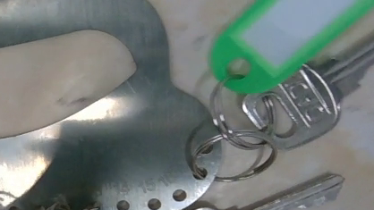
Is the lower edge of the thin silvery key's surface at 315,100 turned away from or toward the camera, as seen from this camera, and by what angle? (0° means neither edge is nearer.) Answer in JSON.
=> {"direction": "away", "degrees": 6}
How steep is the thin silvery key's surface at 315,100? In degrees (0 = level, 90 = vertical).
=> 0 degrees
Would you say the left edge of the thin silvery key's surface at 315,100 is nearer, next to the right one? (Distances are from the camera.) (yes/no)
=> yes
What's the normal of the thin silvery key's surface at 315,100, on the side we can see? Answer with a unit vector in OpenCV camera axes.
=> x=0.14, y=0.08, z=-0.99
